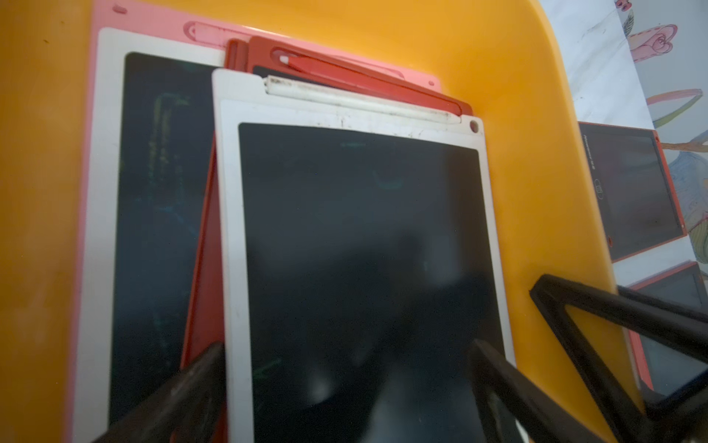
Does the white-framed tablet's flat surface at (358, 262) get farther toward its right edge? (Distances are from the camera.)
yes
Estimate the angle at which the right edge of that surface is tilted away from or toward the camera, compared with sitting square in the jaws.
away by 24 degrees
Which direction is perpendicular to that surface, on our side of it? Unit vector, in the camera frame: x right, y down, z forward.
[0.42, -0.11, -0.90]
